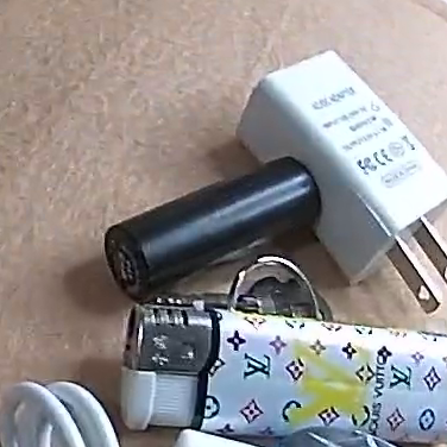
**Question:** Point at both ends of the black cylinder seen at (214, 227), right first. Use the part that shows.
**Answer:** (315, 183) and (111, 271)

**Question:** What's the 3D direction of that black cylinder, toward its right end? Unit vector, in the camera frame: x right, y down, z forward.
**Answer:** x=0.76, y=-0.33, z=0.56

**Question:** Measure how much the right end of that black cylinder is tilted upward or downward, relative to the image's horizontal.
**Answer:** up by 23 degrees

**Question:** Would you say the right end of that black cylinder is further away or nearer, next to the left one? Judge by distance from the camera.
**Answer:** further away

